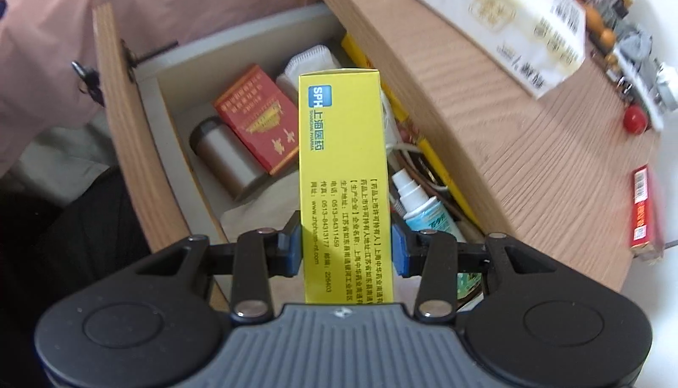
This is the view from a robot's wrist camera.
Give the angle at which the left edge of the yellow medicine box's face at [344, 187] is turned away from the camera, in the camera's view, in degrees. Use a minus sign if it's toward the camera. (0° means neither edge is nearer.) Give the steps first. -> Normal (right, down, forward): (-0.02, -0.07, -1.00)
Result: 0
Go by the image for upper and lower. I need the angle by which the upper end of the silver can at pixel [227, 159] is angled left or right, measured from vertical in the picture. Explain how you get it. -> Ends: upper [199, 123]; lower [257, 194]
Result: left by 39°
